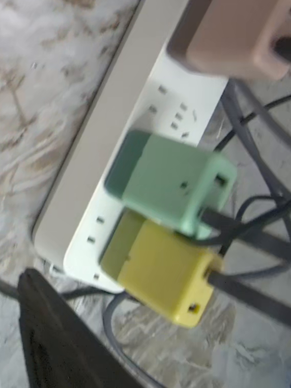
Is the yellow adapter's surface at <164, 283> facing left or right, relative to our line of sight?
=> left
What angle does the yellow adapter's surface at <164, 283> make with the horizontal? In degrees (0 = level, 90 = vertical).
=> 84 degrees
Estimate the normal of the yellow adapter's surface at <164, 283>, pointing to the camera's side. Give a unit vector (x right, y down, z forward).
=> (-0.38, -0.14, -0.91)
